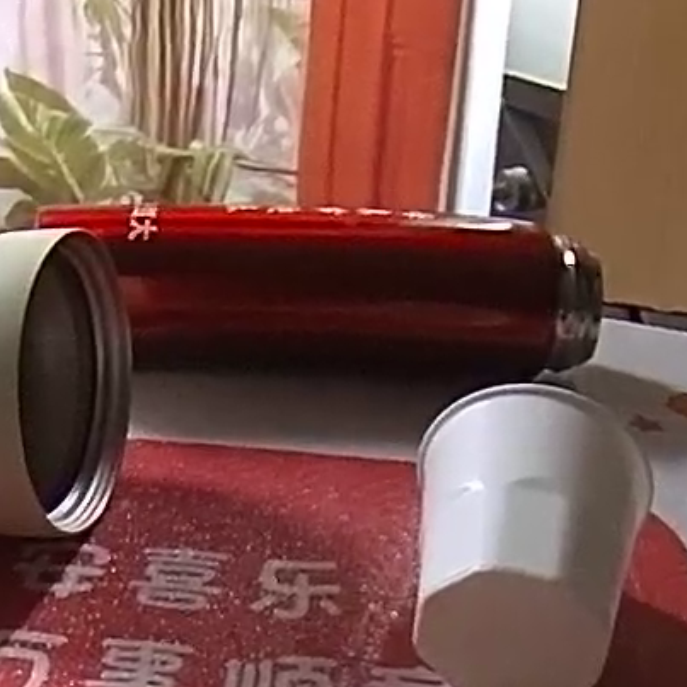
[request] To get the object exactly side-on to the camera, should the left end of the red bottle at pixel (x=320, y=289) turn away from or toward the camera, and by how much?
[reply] Turn it away from the camera by 2°
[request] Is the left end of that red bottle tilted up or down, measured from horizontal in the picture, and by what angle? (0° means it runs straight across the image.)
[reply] Up by 3°
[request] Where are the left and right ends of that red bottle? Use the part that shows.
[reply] (x=38, y=283) and (x=599, y=316)
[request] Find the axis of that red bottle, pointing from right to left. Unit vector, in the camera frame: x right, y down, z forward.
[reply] x=-1.00, y=-0.06, z=-0.06
